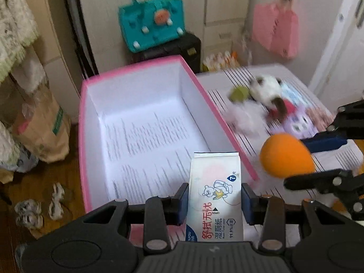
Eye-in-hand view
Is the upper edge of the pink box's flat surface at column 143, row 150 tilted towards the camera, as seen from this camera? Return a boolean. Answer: False
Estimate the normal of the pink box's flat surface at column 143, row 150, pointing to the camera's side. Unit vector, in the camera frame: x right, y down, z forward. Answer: [-0.03, -0.61, -0.79]
